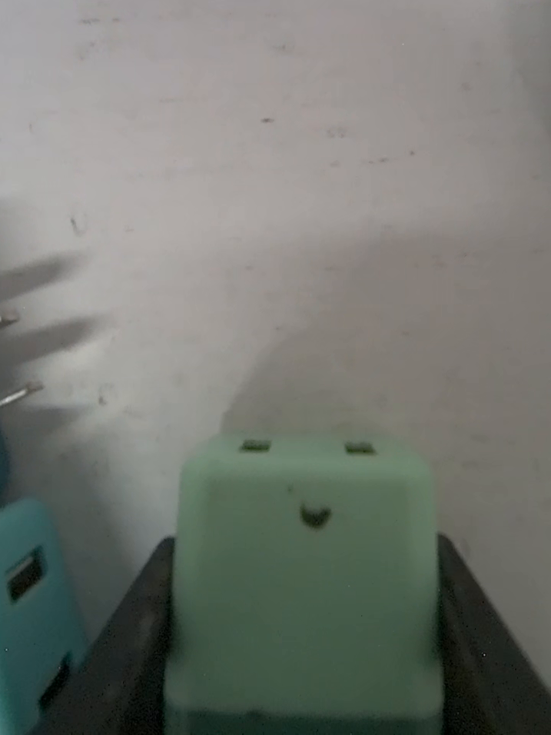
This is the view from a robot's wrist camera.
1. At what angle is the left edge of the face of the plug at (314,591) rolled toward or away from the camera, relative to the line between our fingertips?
0°.
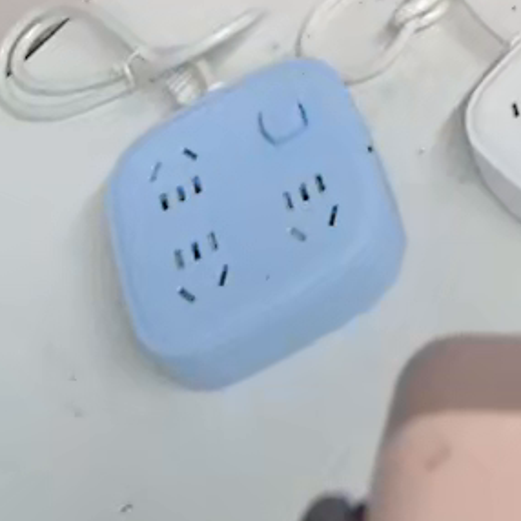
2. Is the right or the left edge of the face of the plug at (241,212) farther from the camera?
Left.
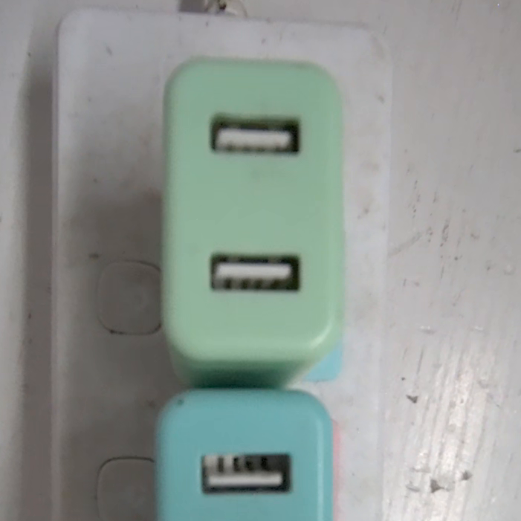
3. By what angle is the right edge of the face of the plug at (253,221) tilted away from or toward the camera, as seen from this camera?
6° away.
